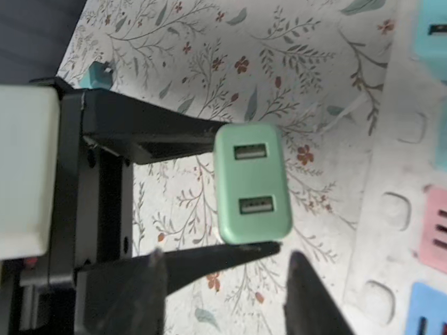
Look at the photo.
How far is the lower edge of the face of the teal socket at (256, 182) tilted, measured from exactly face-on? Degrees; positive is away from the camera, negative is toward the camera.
-7
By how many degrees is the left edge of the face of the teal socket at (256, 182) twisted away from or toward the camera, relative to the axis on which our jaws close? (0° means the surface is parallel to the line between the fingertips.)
2° toward the camera.
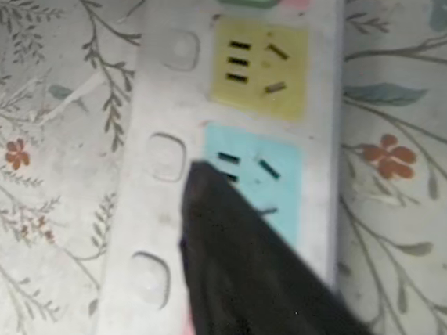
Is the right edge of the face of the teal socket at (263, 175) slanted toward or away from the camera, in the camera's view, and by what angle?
4° toward the camera.
